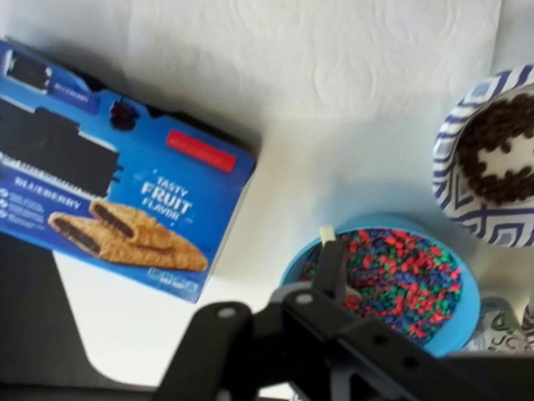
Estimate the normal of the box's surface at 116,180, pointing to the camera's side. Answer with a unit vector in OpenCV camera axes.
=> (-0.23, 0.48, -0.84)
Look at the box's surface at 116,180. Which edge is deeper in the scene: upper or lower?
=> Lower.
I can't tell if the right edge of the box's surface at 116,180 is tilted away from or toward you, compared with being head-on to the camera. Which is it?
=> Toward.
